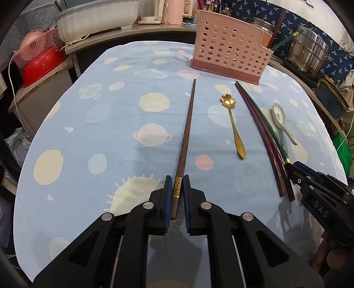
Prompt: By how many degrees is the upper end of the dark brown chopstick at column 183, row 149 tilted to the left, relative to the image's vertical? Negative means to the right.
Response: -10

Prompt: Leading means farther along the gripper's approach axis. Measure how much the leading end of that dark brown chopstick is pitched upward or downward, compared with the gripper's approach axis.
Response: upward by 37°

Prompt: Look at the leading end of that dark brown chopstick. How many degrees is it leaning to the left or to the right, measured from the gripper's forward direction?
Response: to the right by 12°

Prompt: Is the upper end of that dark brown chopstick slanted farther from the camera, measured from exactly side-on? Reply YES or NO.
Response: YES

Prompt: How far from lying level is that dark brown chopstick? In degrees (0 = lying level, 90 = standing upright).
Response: 2°

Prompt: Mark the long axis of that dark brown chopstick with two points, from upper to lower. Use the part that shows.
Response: column 195, row 78 and column 171, row 219

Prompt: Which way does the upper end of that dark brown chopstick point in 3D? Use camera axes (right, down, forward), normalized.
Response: [0.17, -0.78, 0.60]

